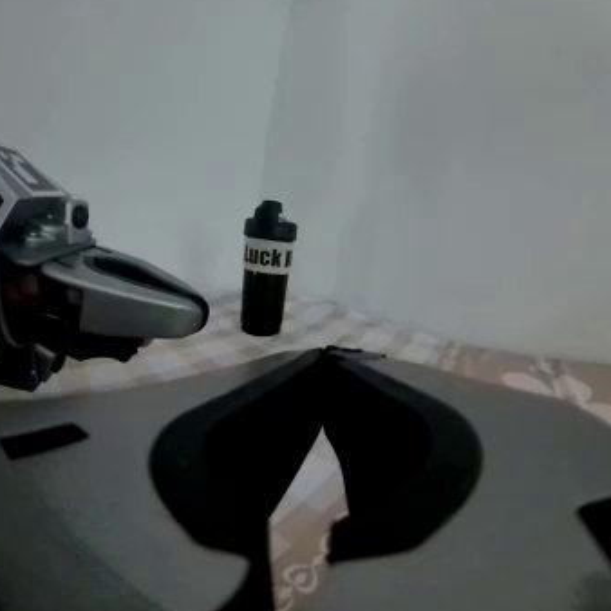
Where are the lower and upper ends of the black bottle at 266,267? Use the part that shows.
258,335 and 276,201
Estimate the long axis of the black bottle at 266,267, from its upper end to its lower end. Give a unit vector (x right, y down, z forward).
x=-0.14, y=0.93, z=0.35
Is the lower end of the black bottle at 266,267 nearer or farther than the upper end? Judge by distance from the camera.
Farther.
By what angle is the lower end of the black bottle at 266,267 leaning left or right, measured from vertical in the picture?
7 degrees left.
